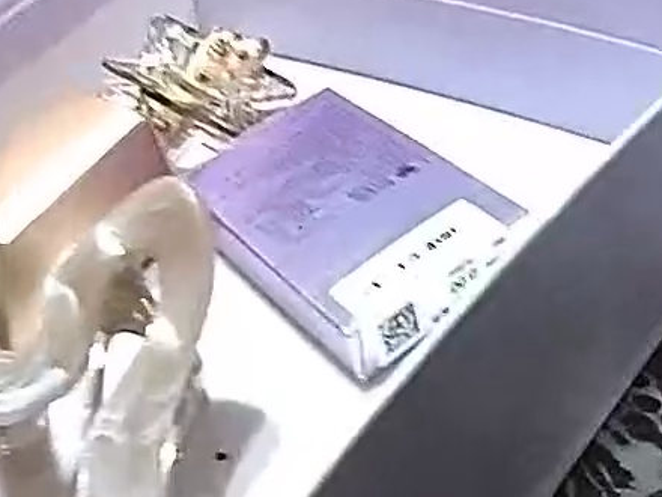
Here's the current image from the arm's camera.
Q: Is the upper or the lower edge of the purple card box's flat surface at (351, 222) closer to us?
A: lower
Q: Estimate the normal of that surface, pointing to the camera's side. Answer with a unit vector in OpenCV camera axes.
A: [-0.27, -0.74, -0.62]
